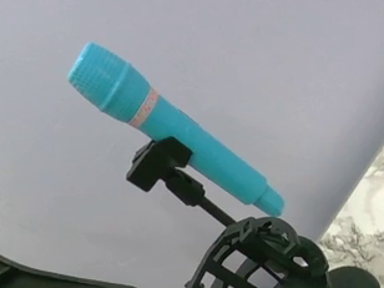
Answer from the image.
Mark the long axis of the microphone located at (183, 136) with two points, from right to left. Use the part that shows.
(283, 209) and (77, 59)
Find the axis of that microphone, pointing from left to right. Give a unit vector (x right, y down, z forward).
(0.78, 0.55, 0.30)
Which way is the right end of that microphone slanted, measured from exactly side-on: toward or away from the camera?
Away from the camera.
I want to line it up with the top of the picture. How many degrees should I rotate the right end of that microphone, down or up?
Turn it up by 36 deg.
